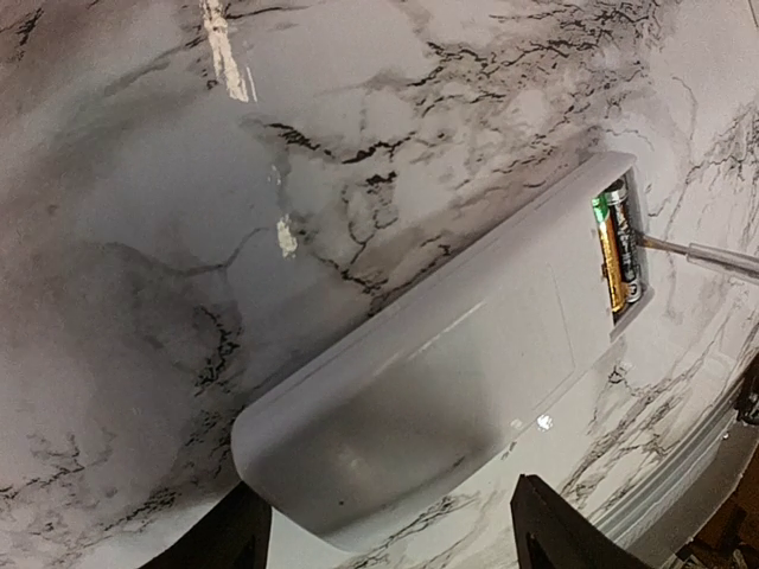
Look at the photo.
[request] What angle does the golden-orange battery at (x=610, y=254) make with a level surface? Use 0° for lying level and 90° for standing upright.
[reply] 1°.
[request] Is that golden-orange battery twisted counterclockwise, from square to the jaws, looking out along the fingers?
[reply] Yes.
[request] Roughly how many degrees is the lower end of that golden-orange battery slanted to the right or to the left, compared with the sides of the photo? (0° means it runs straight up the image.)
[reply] 10° to the right.
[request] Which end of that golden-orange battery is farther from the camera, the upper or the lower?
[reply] The lower end.
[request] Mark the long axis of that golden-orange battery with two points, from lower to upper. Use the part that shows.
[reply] (x=619, y=312) and (x=598, y=195)
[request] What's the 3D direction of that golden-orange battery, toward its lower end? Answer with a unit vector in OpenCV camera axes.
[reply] (0.46, 0.75, 0.46)
